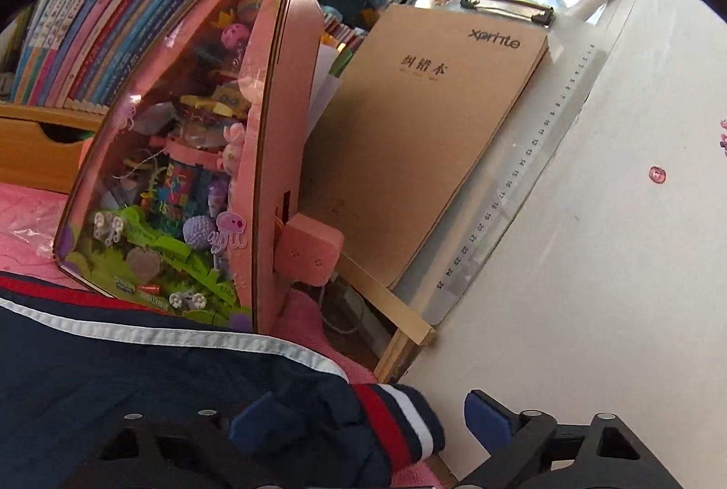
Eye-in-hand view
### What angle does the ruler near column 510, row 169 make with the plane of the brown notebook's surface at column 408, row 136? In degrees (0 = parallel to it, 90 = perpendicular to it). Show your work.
Ends: upper column 594, row 28; lower column 414, row 312
Axis, lower to upper (right, down, forward): x=0.52, y=-0.84, z=-0.15
Other normal: x=-0.54, y=-0.19, z=-0.82
Result: 0°

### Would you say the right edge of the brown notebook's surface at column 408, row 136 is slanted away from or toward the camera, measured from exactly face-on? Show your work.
Normal (right, down, forward): x=-0.54, y=-0.19, z=-0.82
Result: toward the camera

